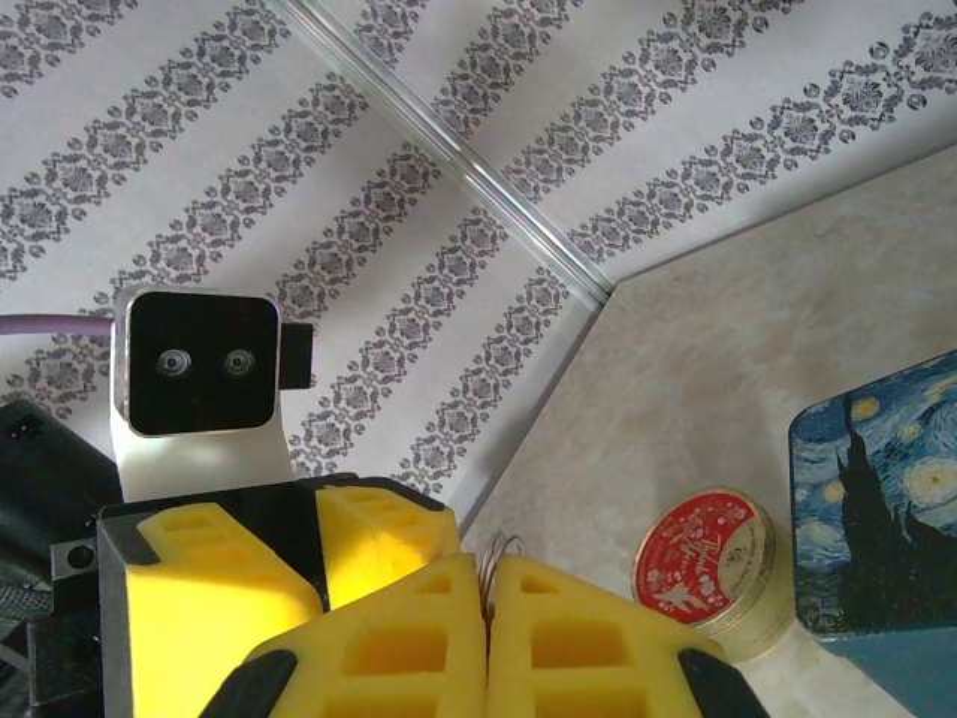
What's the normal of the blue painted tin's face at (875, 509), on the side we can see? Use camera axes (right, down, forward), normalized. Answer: (-0.74, -0.62, -0.24)
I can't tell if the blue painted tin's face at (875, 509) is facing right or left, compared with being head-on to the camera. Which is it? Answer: left
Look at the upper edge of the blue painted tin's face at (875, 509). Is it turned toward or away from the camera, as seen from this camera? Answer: away
